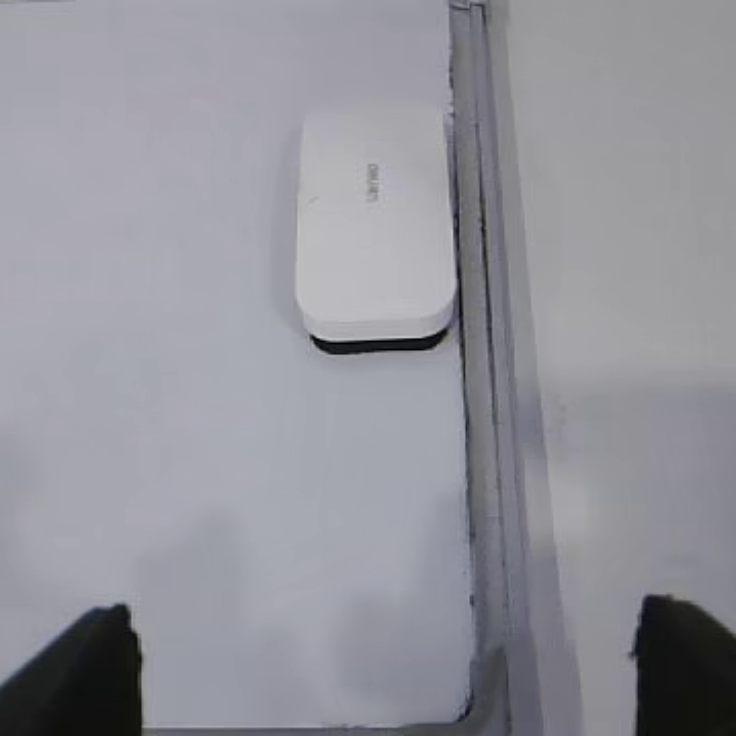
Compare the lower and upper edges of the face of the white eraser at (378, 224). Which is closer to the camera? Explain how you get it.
Normal (right, down, forward): (-0.07, -0.64, -0.76)
Result: lower
